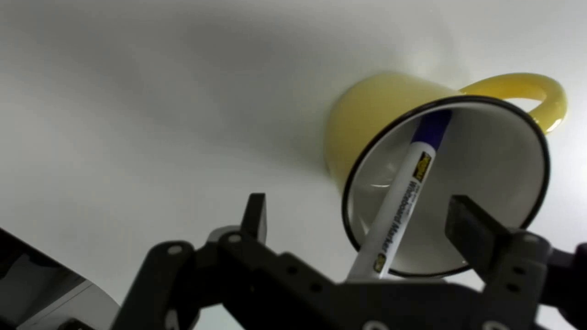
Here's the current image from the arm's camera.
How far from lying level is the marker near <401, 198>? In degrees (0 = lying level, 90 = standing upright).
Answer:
45 degrees
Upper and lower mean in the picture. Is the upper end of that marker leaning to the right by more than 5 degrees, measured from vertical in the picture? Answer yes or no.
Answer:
yes
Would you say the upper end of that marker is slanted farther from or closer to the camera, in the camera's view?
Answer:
farther
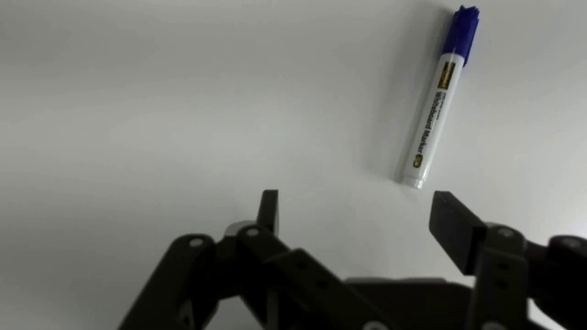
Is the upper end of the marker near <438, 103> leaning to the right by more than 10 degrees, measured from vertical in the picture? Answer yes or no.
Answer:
yes
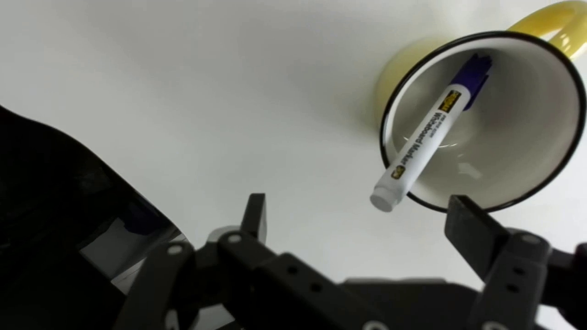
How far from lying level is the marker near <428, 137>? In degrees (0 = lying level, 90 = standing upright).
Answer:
45 degrees
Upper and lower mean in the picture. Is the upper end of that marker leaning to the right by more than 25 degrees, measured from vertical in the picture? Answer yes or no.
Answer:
yes
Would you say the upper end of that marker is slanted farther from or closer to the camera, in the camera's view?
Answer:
farther
